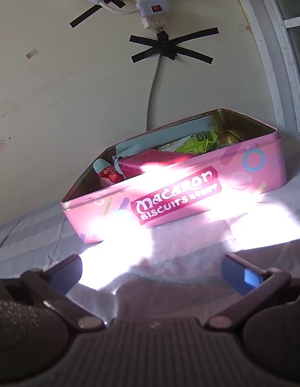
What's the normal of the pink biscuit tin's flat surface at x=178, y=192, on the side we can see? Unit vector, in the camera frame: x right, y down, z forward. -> x=-0.05, y=0.45, z=-0.89
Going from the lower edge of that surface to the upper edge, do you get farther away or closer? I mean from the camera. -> Closer.
